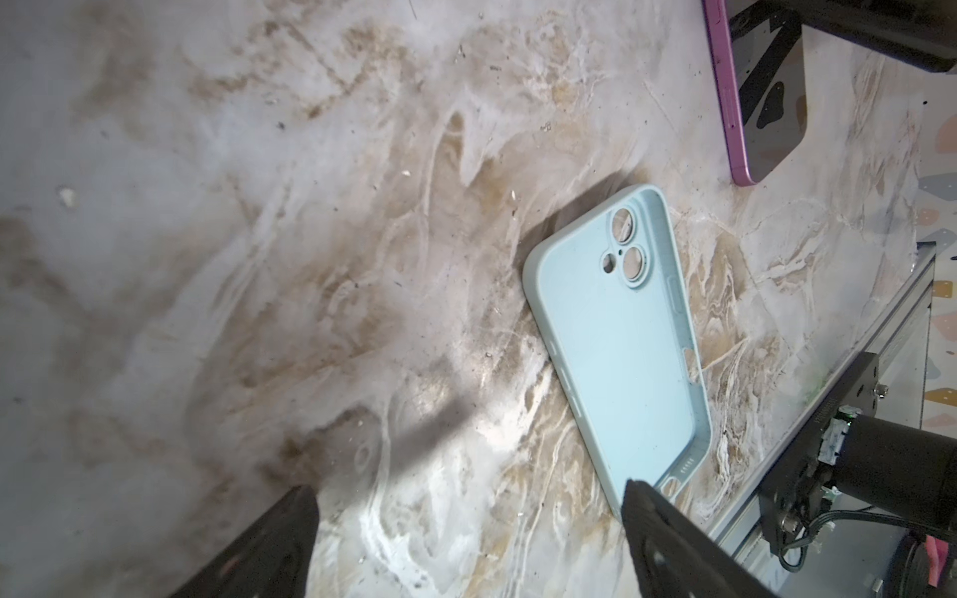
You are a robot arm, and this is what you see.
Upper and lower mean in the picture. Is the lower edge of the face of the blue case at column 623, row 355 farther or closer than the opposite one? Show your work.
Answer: Normal (right, down, forward): x=0.50, y=0.09, z=-0.86
Result: farther
